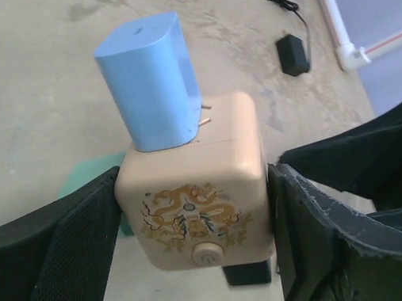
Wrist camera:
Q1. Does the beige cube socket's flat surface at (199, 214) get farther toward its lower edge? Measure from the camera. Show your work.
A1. Normal (right, down, forward): x=-0.06, y=0.54, z=-0.84
Result: yes

